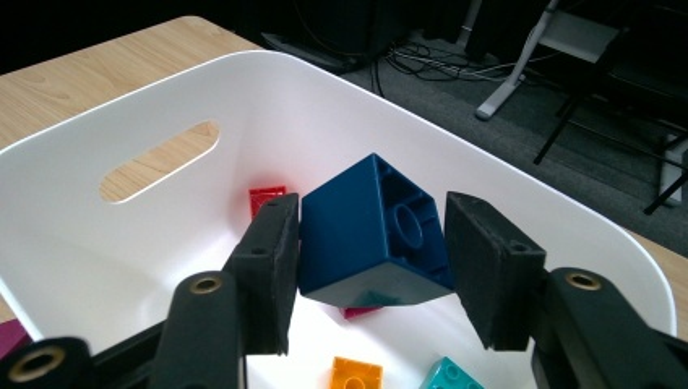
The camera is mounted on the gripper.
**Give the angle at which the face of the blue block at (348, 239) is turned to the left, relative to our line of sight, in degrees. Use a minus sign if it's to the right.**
38

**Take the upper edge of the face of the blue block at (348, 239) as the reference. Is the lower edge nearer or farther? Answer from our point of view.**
Nearer.

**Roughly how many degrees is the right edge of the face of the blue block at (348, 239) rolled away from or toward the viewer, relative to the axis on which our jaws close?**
37 deg toward.

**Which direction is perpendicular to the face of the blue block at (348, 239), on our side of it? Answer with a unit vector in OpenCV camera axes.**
x=-0.59, y=-0.41, z=-0.69

